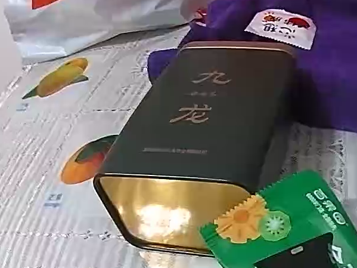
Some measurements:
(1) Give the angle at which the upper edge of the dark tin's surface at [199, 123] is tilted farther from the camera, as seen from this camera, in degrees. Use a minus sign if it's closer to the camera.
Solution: 51
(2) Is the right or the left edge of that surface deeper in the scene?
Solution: left
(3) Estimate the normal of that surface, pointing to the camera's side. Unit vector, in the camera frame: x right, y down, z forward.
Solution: [-0.21, -0.75, -0.63]
